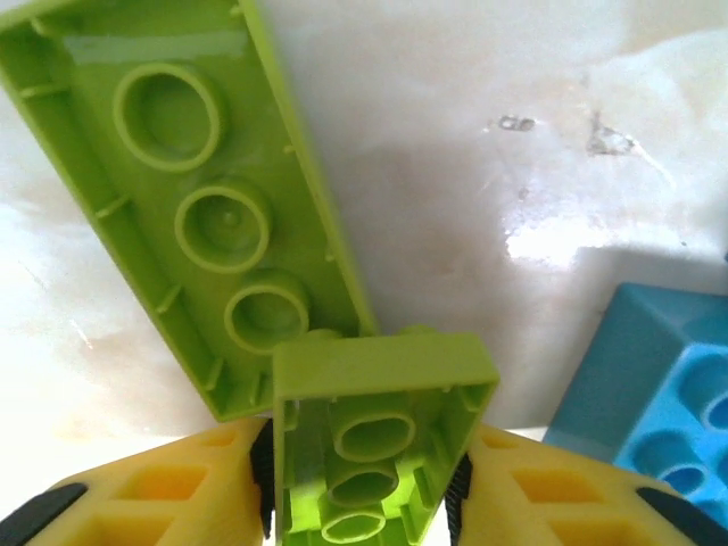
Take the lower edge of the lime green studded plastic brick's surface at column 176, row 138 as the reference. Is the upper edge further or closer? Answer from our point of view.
closer

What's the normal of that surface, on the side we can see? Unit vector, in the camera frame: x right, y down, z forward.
[0.02, 0.41, -0.91]

